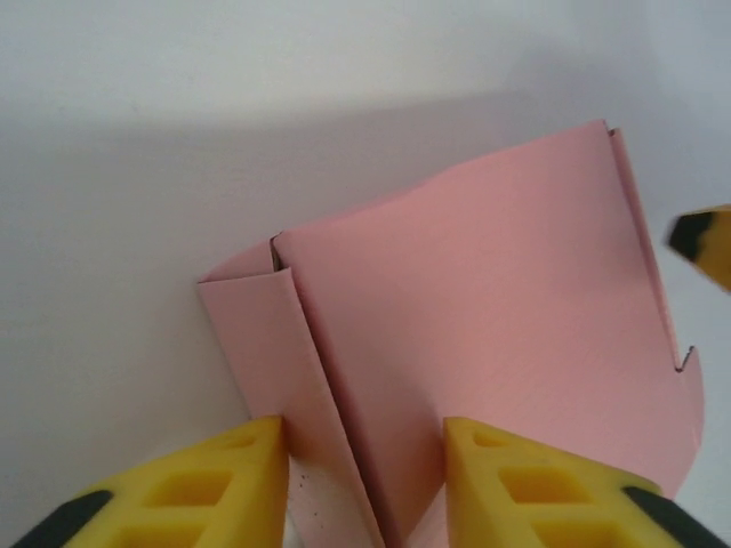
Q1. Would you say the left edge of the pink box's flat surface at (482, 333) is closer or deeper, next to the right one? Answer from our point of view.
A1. Closer.

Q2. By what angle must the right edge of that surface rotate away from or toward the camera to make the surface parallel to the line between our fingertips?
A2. Turn it 38° toward the camera.

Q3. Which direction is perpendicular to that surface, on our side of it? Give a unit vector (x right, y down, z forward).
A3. x=0.61, y=-0.09, z=-0.79

